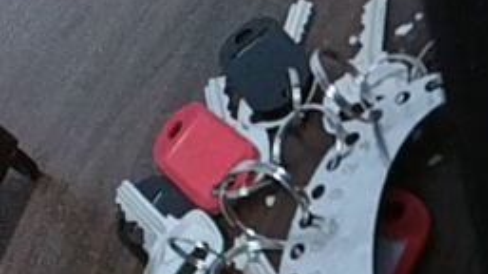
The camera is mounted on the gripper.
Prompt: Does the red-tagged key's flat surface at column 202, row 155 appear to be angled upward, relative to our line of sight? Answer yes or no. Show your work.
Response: Normal (right, down, forward): x=-0.45, y=-0.54, z=-0.72
Result: yes

